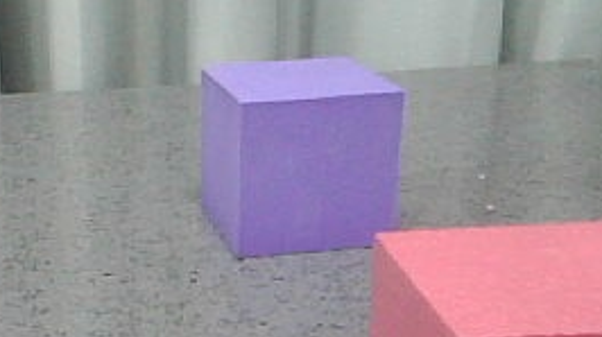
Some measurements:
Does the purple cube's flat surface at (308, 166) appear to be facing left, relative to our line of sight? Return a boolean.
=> false
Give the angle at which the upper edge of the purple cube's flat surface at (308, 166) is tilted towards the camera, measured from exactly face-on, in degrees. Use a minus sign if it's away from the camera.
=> 19
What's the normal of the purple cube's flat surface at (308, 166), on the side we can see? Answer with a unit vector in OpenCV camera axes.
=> [0.31, 0.31, -0.90]
